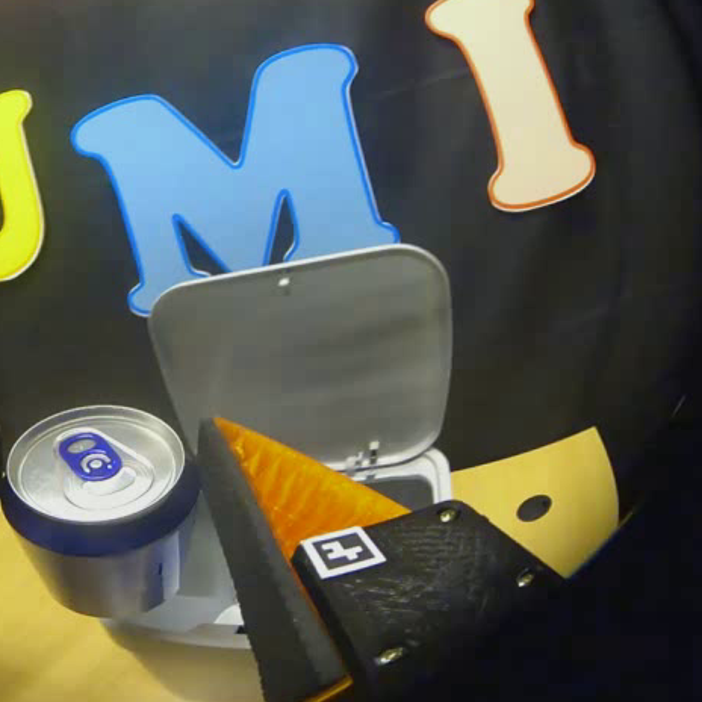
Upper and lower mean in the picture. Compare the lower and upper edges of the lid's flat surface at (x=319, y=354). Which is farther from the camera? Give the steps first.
Normal (right, down, forward): [0.04, 0.57, -0.82]
Result: lower
